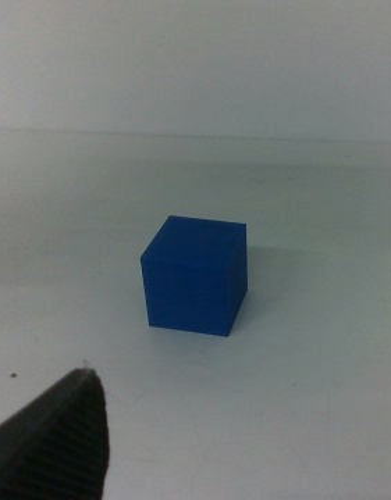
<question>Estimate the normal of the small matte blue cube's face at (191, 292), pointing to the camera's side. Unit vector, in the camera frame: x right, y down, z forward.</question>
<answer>[-0.29, 0.63, -0.72]</answer>
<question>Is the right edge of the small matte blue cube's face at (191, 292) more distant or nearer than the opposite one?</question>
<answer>Nearer.</answer>
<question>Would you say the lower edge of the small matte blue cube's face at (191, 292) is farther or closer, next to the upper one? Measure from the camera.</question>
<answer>Farther.</answer>
